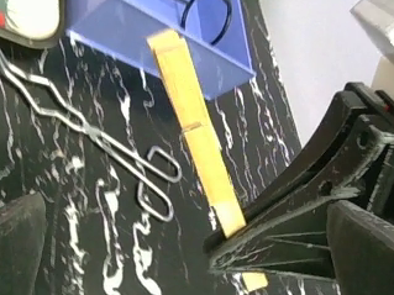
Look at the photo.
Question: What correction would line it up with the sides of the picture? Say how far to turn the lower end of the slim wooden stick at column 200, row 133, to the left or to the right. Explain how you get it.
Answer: Ends: lower column 234, row 235; upper column 165, row 30
Result: turn it left by 19 deg

